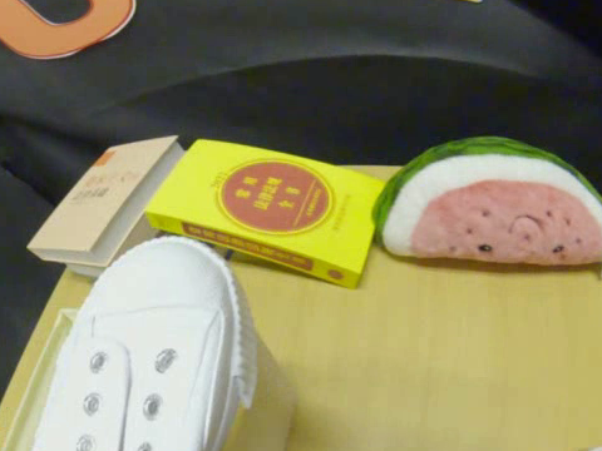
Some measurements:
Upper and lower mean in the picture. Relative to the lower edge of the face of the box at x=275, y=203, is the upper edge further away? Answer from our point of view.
Yes.

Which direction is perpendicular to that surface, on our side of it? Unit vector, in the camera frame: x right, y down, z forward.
x=0.06, y=-0.61, z=-0.79

